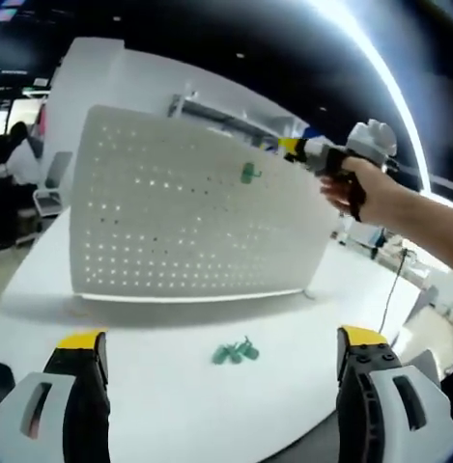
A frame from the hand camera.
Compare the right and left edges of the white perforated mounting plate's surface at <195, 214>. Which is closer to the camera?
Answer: left
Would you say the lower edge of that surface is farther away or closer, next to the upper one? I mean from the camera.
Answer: farther away
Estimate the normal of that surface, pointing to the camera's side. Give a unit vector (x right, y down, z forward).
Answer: (0.44, 0.37, -0.82)
